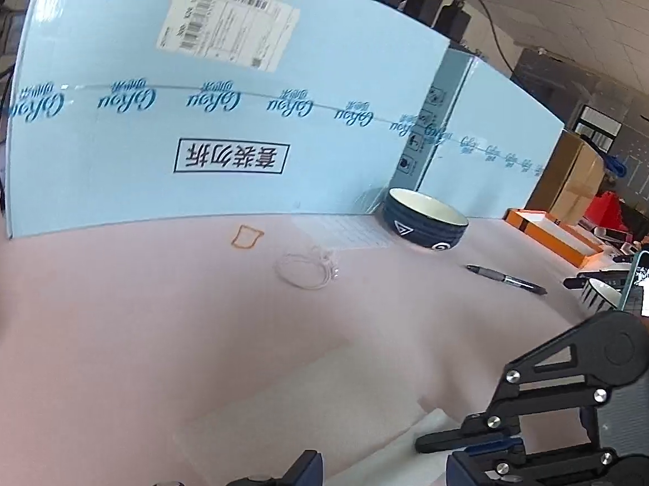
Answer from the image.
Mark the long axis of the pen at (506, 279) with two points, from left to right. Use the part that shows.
(465, 266) and (547, 292)

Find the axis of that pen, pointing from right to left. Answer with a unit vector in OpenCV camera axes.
x=-0.97, y=-0.23, z=-0.13

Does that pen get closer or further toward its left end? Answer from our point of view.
Closer.

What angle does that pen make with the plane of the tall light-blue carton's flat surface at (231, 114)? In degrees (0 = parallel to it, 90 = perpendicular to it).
33°.

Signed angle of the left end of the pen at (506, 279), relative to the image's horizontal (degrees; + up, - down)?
18

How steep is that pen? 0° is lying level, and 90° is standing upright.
0°.

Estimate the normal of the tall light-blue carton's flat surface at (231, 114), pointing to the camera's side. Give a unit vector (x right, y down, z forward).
x=0.54, y=0.47, z=-0.70

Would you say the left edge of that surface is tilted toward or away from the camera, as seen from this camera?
Toward the camera.

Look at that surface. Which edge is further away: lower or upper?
The lower edge.

